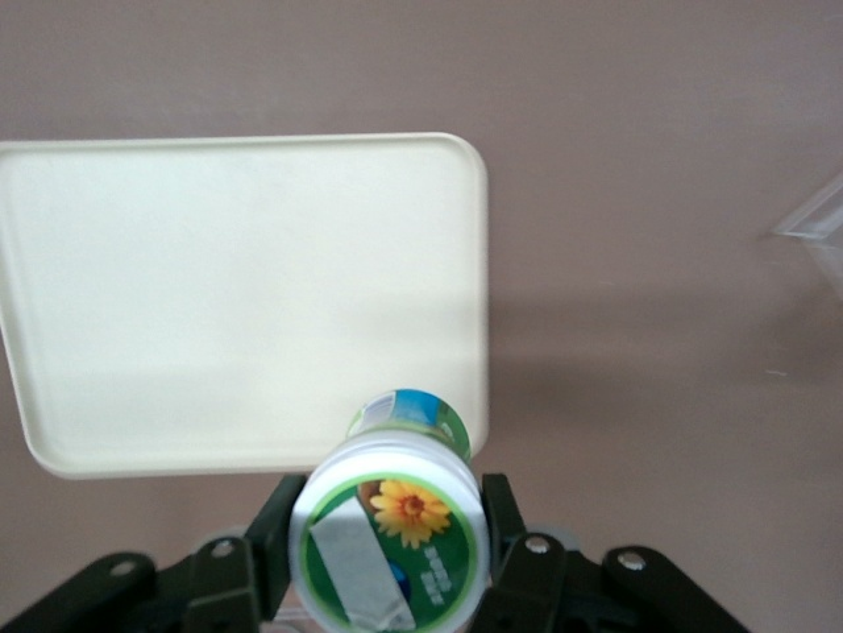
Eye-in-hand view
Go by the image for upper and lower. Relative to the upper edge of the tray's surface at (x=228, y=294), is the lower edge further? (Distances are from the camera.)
yep
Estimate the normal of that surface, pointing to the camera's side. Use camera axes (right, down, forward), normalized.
x=0.02, y=0.23, z=-0.97
